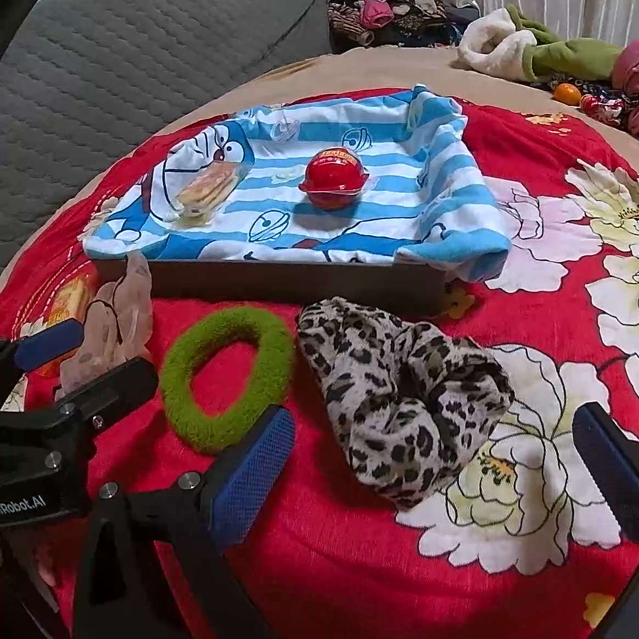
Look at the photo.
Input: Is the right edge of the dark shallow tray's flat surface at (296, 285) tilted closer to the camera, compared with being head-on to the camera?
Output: Yep
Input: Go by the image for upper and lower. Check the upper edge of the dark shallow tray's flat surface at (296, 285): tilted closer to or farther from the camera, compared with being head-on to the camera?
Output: Closer to the camera
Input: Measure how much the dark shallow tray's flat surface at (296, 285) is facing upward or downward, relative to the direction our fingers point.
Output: Downward by 25°
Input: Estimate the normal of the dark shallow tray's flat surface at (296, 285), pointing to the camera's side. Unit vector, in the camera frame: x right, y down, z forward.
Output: (-0.29, 0.67, -0.69)
